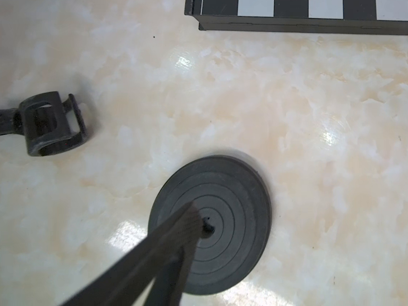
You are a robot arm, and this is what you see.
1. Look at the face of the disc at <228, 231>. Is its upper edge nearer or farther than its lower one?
nearer
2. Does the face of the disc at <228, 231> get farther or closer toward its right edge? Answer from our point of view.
closer
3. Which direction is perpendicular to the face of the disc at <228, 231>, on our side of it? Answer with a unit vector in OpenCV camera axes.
x=-0.33, y=0.10, z=-0.94
